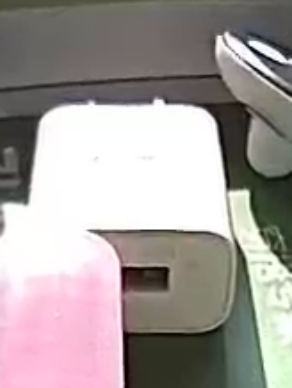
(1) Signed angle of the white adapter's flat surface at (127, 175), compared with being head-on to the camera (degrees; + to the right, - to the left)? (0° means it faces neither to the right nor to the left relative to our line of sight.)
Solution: 4
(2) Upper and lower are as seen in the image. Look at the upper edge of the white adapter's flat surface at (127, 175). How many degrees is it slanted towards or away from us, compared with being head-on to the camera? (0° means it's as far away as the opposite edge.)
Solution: 57° away
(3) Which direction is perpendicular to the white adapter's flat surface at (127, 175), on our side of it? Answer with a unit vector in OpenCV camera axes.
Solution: x=0.05, y=-0.83, z=-0.56
